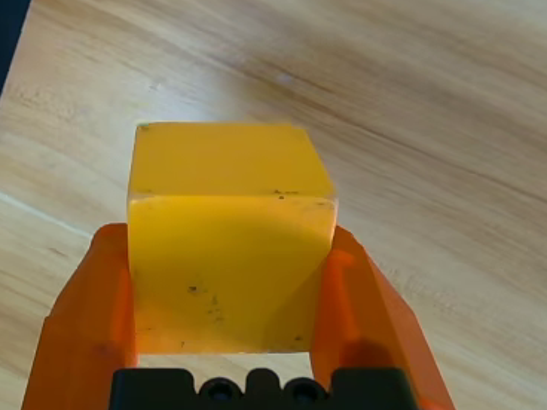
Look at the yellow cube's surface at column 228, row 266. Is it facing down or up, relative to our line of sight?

down

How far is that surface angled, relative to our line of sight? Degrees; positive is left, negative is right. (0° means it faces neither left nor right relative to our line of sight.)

-5

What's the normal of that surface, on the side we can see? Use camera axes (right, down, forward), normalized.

[0.14, 0.47, -0.87]

